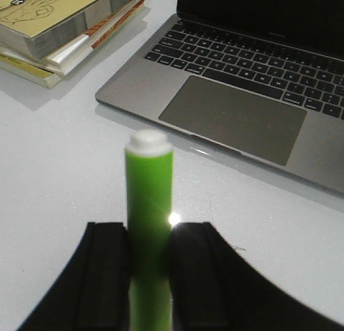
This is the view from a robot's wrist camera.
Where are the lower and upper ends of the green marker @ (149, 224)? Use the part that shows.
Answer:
(150, 330) and (147, 129)
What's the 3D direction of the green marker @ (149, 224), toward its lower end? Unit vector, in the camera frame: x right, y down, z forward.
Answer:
[-0.01, 0.91, 0.40]
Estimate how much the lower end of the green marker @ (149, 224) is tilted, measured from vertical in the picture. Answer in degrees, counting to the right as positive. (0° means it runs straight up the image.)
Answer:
1
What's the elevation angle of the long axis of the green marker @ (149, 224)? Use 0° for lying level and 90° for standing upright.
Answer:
60 deg
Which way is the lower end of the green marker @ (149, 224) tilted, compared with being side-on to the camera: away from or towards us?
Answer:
away from us
